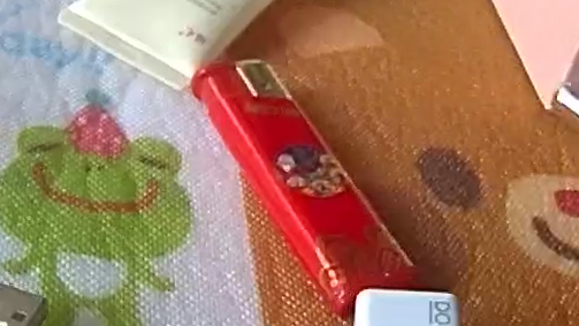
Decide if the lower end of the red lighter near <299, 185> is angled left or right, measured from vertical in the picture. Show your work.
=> Ends: lower <385, 309>; upper <215, 60>
Result: Right
